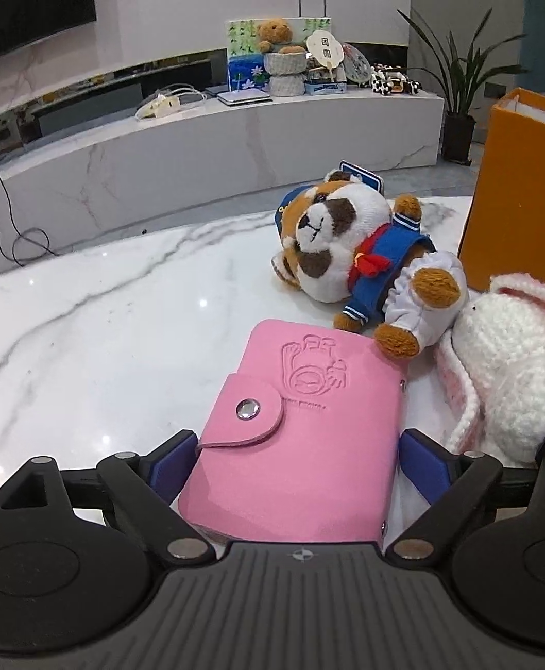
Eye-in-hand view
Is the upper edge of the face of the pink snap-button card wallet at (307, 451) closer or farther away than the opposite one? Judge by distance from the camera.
farther away
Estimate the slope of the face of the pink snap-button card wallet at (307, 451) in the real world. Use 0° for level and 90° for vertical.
3°
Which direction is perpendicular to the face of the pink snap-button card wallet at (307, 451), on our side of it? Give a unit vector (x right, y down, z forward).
(-0.06, -0.66, -0.75)
